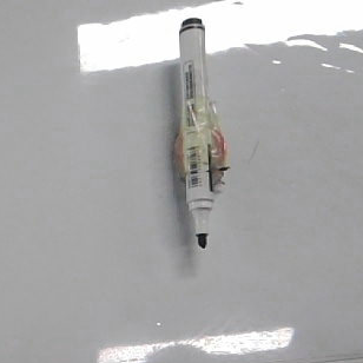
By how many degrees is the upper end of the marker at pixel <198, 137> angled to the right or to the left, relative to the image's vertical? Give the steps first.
Ends: upper <190, 18>; lower <206, 247>
Result: 4 degrees left
